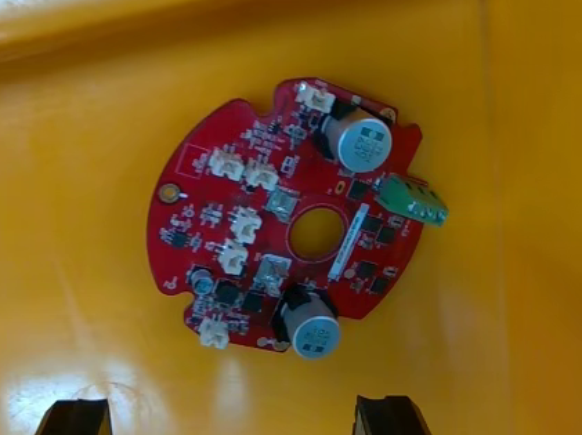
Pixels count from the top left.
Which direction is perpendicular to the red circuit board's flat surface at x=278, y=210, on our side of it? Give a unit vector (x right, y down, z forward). (0.29, 0.43, -0.85)
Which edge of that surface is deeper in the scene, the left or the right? Right
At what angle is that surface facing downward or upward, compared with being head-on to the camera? 26 degrees down
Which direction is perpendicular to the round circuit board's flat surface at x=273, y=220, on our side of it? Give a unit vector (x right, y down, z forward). (0.30, 0.42, -0.85)
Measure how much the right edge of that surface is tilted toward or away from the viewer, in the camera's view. 17 degrees away
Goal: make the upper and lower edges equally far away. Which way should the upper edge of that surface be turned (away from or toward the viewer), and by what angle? Turn it 26 degrees away from the viewer
